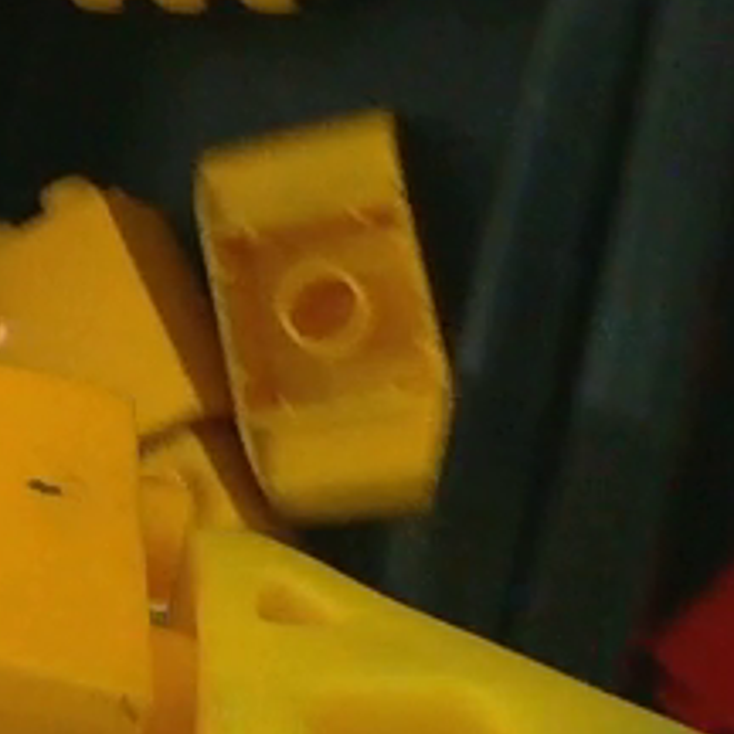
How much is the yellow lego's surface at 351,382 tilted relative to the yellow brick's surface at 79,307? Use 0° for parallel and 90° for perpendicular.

4°

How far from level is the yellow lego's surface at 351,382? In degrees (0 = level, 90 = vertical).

4°

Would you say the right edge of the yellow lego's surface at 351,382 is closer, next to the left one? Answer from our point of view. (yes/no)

Yes

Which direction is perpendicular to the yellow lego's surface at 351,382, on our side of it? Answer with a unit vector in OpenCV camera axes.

[-0.25, -0.09, -0.97]

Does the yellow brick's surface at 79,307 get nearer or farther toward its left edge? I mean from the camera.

Farther

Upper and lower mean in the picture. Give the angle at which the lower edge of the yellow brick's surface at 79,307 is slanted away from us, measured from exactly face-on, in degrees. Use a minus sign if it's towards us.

-4

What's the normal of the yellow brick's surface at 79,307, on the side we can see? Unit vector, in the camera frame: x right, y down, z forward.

[-0.21, -0.03, -0.98]

